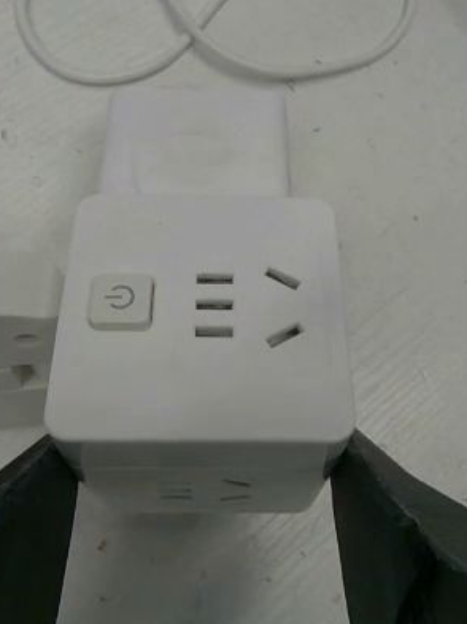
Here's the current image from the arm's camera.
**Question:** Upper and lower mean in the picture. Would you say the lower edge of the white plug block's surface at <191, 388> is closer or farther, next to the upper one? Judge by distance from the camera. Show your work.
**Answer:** Normal (right, down, forward): [0.04, -0.49, -0.87]
Result: closer

